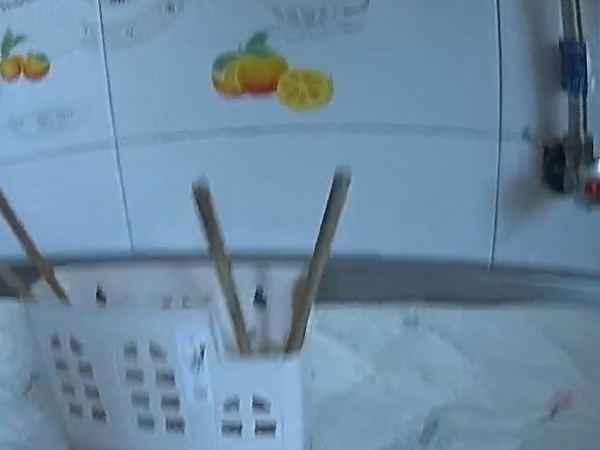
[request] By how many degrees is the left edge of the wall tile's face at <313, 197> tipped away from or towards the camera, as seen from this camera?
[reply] 10° away
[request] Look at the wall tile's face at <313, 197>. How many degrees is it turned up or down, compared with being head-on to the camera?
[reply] 14° down
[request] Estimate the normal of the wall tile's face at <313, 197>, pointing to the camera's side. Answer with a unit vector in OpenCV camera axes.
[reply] (-0.19, 0.28, -0.94)
